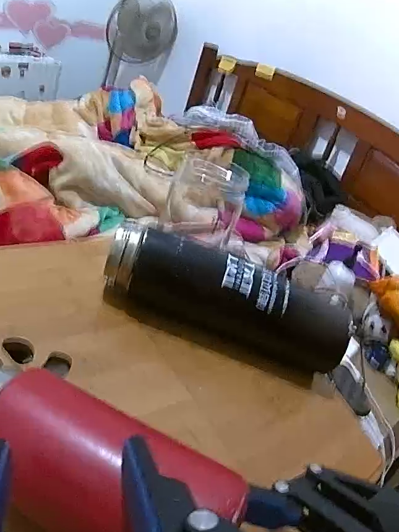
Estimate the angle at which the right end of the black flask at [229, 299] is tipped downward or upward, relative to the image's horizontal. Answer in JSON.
{"direction": "down", "degrees": 24}
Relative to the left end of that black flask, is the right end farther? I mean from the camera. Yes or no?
yes
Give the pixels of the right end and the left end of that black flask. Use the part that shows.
[343, 355] and [109, 250]
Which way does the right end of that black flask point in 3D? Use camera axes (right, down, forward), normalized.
(0.92, 0.37, 0.12)
